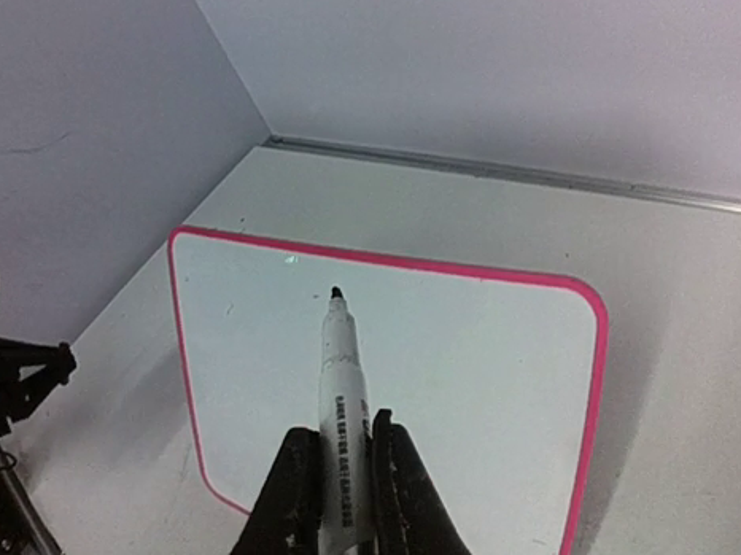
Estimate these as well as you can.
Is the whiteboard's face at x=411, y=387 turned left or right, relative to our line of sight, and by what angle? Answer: 31 degrees left
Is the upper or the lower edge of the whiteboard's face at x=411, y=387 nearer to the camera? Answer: the upper edge
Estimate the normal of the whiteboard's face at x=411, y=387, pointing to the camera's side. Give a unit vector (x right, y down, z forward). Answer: [-0.53, 0.28, -0.80]
